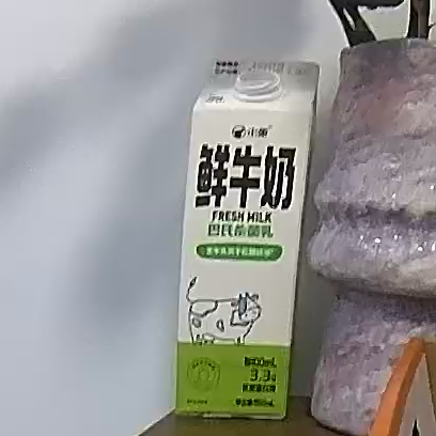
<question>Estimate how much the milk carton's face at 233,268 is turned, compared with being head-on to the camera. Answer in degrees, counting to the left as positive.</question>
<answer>7</answer>
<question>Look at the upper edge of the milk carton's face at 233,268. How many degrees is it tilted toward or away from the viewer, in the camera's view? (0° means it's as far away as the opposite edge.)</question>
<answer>toward by 5 deg</answer>
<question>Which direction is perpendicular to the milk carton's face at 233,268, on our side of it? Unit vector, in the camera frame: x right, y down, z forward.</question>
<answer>[-0.15, 0.03, -0.99]</answer>
